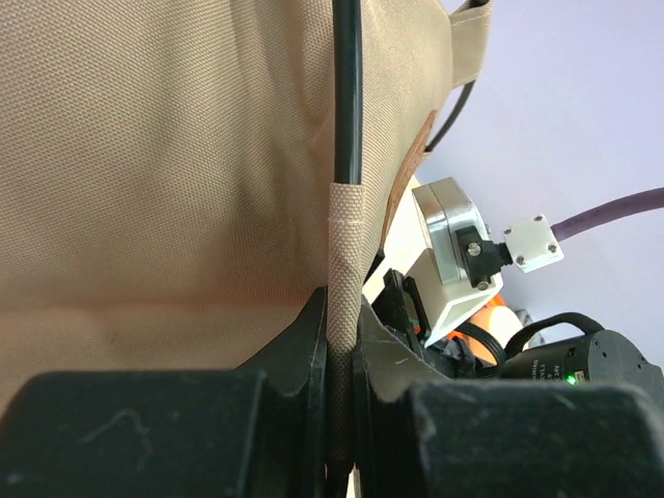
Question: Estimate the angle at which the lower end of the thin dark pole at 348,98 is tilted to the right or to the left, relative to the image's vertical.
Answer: 0 deg

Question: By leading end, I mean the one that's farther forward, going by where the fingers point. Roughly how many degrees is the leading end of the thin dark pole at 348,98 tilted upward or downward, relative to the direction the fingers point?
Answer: 47 deg upward

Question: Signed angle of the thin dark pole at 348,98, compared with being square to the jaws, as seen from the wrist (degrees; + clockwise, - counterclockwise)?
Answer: 0

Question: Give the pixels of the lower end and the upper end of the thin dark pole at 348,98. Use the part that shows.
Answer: 348,184 and 347,0

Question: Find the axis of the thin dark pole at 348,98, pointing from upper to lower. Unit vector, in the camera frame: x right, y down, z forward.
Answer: (0.01, 0.99, 0.11)

